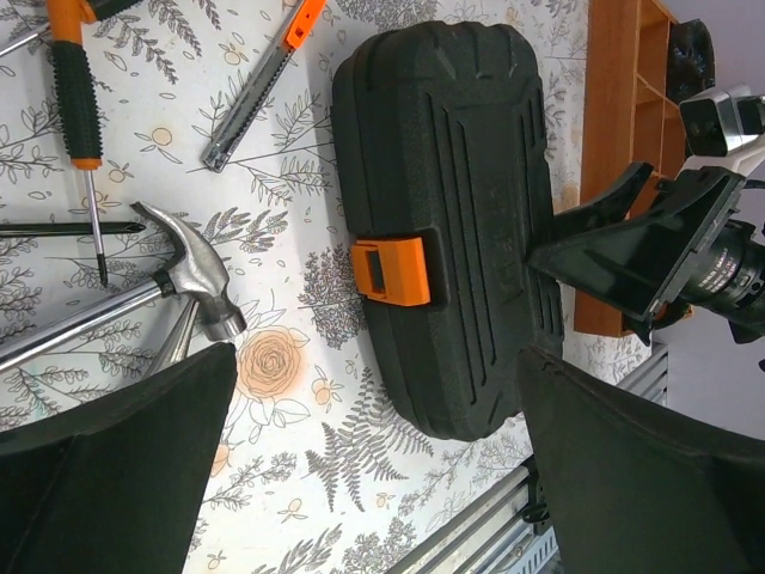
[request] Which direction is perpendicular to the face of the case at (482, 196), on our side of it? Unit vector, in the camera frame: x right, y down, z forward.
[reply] (0.68, 0.06, -0.73)
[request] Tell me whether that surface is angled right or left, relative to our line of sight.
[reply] Right
